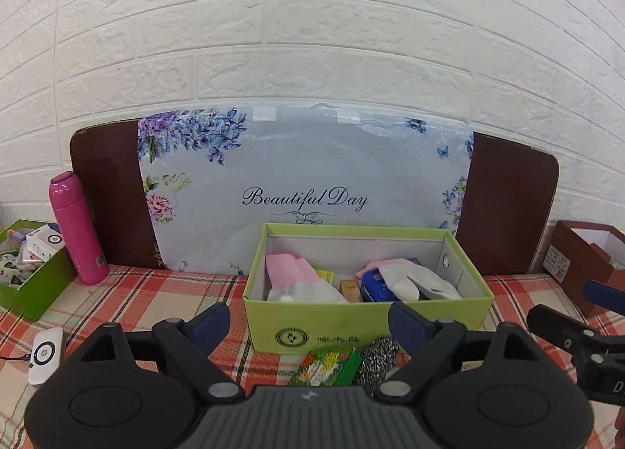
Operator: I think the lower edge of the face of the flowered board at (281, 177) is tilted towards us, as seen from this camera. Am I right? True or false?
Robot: false
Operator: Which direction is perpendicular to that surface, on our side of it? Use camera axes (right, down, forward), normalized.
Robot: x=0.01, y=0.44, z=-0.90
